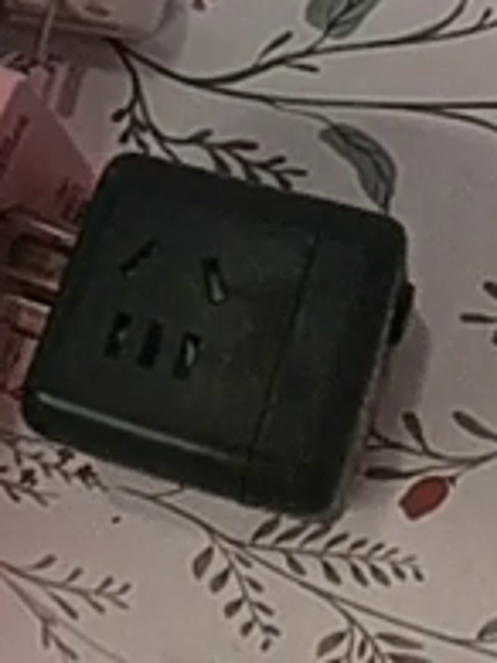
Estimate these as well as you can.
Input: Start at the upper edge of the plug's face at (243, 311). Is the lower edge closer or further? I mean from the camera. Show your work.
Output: Normal (right, down, forward): (-0.11, -0.21, -0.97)
Result: Closer.
